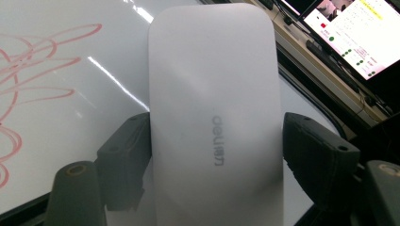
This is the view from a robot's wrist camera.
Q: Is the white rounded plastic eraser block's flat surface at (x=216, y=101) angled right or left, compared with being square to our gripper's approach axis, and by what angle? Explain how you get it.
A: Normal (right, down, forward): (0.01, -0.08, -1.00)
Fingers: (-0.01, -0.31, 0.95)
Result: 0°.
